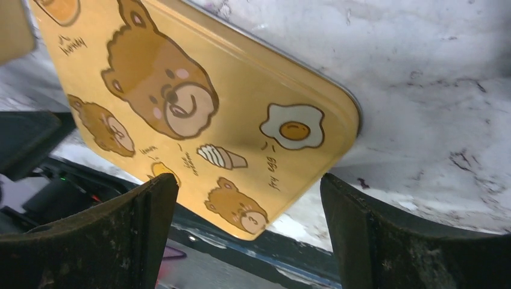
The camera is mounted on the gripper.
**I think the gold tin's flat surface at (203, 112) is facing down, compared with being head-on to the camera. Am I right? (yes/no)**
yes

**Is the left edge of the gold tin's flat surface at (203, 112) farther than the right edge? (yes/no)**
yes

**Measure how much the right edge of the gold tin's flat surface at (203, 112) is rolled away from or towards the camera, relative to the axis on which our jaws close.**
towards the camera by 24°

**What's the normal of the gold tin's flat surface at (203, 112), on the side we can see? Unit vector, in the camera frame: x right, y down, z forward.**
x=-0.42, y=0.65, z=-0.63

